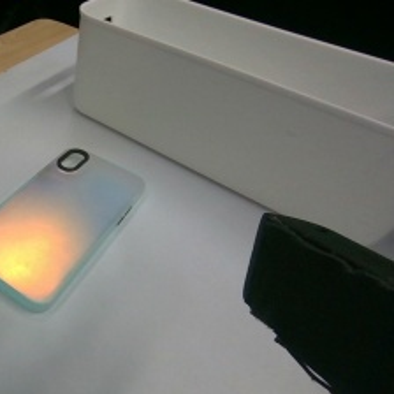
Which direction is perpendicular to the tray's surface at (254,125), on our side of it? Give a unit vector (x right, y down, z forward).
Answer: [-0.41, 0.56, -0.72]
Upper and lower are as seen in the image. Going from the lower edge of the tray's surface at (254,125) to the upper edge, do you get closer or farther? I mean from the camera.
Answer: Closer.
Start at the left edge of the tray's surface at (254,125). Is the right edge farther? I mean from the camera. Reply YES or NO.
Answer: NO
